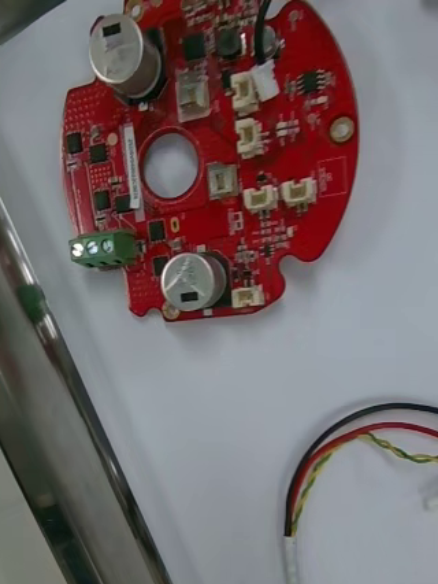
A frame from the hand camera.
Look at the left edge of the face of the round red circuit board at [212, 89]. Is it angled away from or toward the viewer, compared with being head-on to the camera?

away

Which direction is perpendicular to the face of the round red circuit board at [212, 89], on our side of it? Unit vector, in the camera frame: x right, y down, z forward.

x=-0.27, y=0.04, z=-0.96

